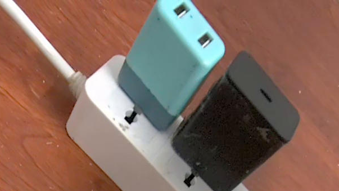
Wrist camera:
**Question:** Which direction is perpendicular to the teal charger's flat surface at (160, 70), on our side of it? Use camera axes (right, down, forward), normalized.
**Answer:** x=-0.38, y=0.31, z=-0.87

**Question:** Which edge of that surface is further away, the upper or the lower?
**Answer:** lower

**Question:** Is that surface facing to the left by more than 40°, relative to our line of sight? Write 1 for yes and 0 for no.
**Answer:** 0

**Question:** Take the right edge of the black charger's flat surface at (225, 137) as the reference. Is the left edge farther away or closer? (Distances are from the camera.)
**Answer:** farther away

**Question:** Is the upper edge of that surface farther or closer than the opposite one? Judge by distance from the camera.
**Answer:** closer

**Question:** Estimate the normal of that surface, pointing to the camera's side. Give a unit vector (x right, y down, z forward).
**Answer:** x=-0.32, y=0.34, z=-0.88

